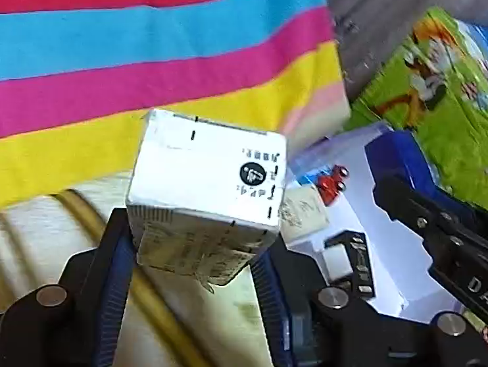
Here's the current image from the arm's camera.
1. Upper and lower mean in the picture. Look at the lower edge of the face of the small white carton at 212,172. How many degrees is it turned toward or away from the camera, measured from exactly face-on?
Toward by 22°
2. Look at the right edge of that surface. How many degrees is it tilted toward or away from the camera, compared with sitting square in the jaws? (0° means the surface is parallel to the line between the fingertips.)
Away by 2°
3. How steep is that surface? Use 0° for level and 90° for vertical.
26°
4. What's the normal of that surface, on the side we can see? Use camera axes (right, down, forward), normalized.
x=0.17, y=-0.35, z=-0.92
